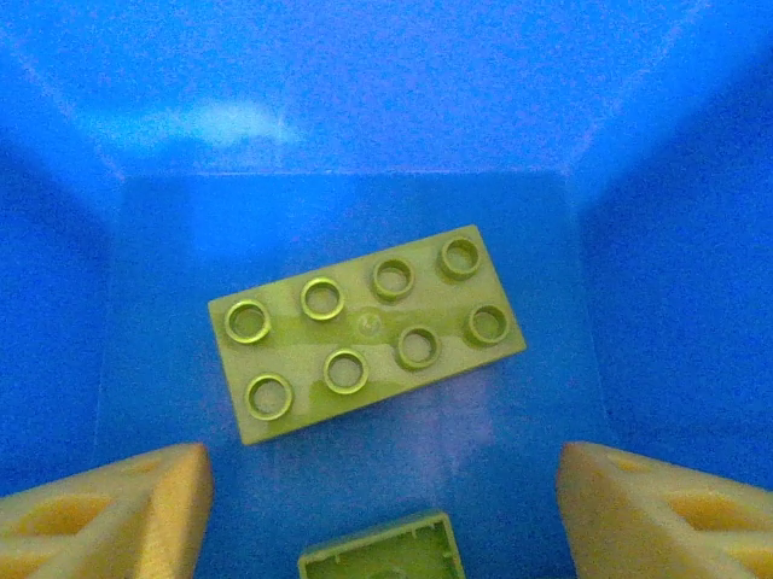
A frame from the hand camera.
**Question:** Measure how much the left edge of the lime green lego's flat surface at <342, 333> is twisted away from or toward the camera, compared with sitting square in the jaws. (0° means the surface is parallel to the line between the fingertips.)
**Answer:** Toward by 5°.

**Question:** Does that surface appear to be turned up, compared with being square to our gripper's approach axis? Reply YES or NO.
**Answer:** YES

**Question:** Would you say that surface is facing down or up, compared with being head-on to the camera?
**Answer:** Up.

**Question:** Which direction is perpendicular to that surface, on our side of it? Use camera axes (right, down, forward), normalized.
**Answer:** [0.10, -0.27, -0.96]

